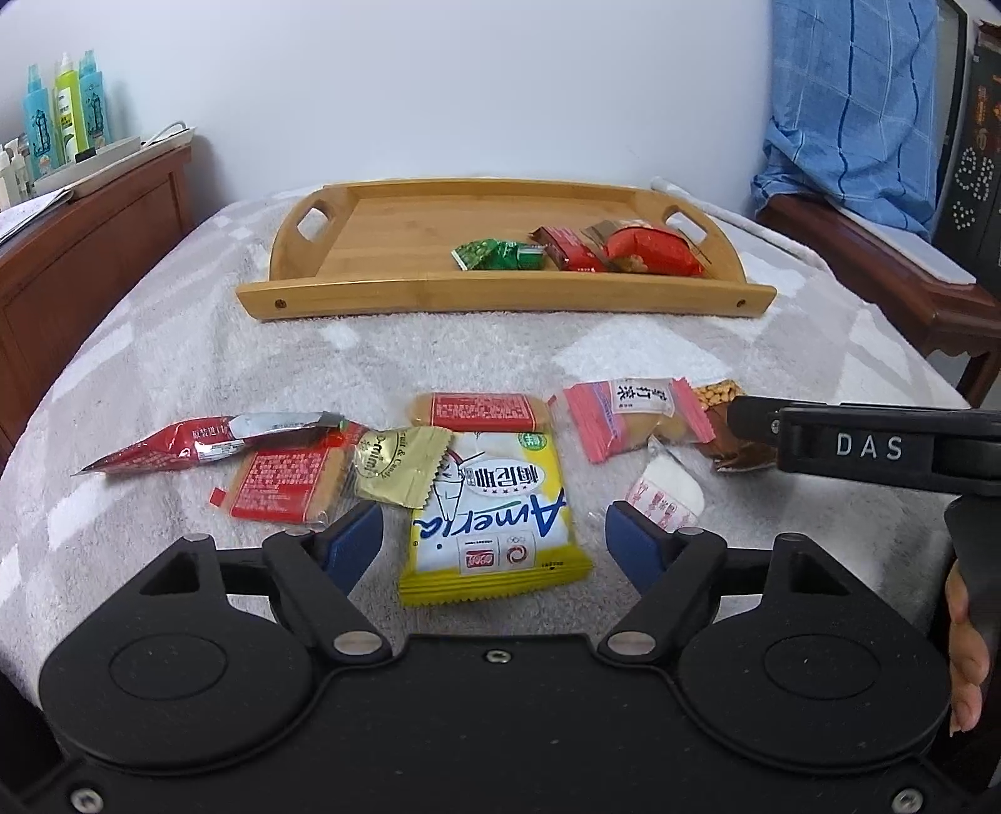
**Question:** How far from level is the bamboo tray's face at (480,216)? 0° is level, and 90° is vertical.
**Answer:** 6 deg.

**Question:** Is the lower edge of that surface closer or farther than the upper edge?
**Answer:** Closer.

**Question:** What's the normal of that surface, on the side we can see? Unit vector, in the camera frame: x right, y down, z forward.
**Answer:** (0.01, -0.76, -0.65)

